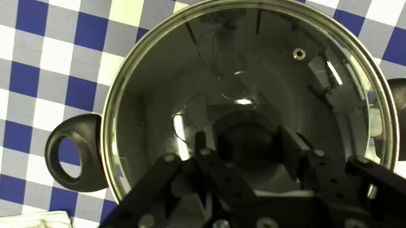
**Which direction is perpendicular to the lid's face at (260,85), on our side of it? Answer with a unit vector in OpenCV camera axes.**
x=-0.12, y=0.08, z=-0.99

